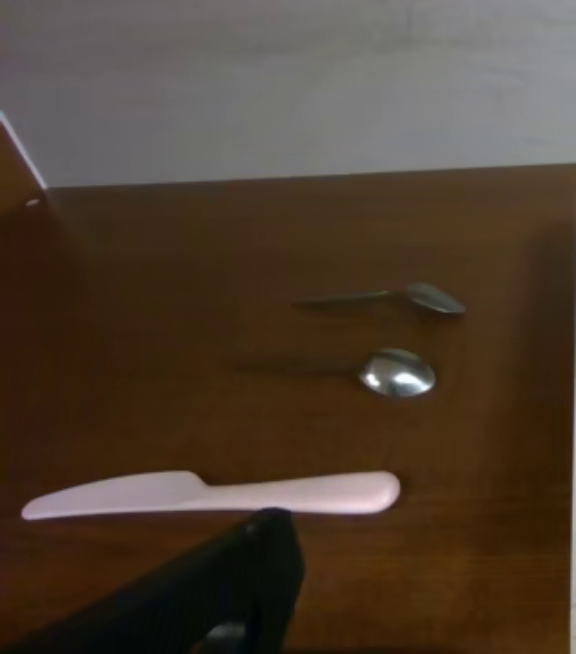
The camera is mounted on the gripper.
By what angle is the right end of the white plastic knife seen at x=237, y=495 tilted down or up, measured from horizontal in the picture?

0°.

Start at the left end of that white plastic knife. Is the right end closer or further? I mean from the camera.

Closer.

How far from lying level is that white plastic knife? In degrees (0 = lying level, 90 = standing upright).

0°.

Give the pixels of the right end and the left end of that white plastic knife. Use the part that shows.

x=398, y=495 and x=27, y=496

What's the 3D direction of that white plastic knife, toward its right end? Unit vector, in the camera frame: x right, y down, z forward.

x=0.86, y=-0.02, z=-0.50

